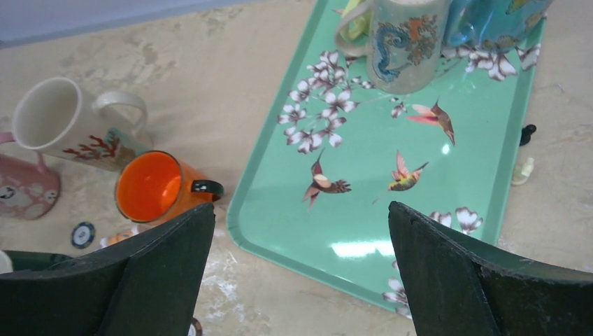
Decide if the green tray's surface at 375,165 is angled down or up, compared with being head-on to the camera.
Up.

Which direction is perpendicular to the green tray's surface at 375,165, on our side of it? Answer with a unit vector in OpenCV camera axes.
x=-0.22, y=-0.30, z=-0.93

